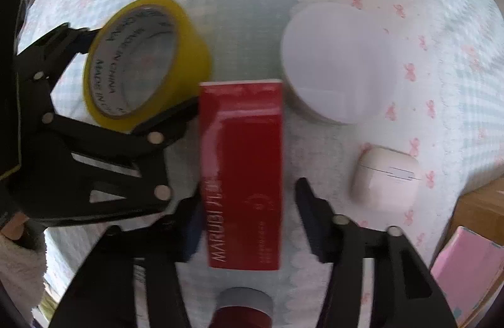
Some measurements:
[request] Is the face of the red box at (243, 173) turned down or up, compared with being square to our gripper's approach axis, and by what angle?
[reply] 16° up
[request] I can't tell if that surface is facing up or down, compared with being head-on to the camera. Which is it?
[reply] down
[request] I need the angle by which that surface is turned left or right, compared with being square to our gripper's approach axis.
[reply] 5° left
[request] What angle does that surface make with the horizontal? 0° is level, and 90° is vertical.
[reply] 2°
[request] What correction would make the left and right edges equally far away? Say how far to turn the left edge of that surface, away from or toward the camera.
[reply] turn it 7° toward the camera
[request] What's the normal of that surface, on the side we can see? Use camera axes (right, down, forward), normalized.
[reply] x=-0.08, y=0.14, z=-0.99
